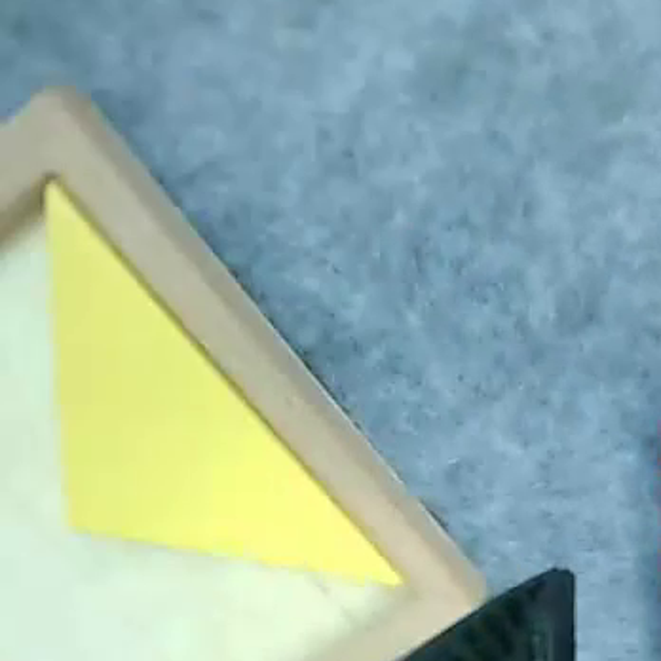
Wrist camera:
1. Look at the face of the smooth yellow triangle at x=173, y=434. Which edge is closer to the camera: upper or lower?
upper
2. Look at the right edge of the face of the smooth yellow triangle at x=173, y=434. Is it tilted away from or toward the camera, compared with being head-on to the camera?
toward
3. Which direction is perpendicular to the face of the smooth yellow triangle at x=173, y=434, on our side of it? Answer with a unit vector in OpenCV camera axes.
(-0.34, 0.25, -0.90)
